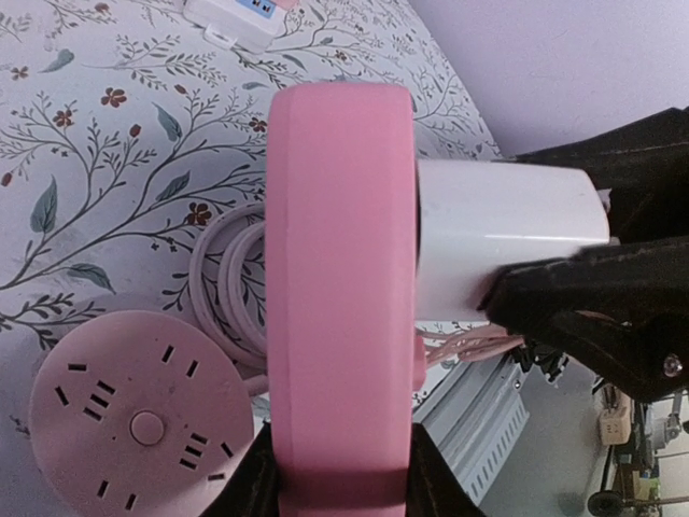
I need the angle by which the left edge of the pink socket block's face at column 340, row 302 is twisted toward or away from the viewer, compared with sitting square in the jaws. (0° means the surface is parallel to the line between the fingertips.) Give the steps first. Normal (right, down, forward): (-0.05, 0.01, -1.00)
Line between the fingertips: (1.00, 0.00, 0.00)
Result: 3 degrees away
